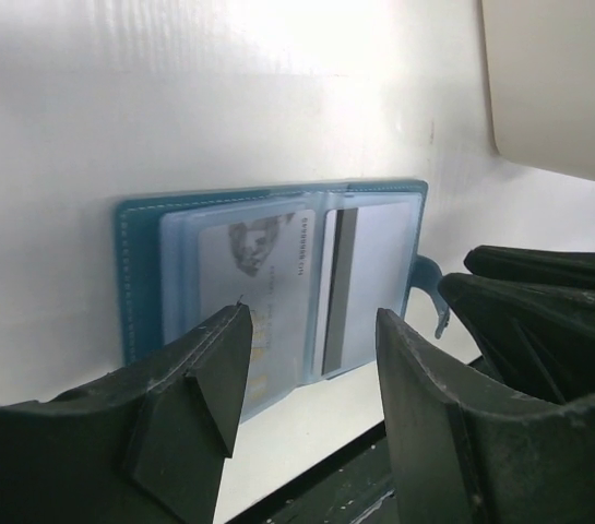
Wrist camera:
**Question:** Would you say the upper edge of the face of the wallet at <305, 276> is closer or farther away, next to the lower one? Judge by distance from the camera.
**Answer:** closer

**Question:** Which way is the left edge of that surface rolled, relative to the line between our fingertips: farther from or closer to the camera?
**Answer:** closer

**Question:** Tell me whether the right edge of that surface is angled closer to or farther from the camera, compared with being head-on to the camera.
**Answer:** farther

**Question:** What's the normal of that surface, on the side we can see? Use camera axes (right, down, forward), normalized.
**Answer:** (0.64, 0.31, -0.71)

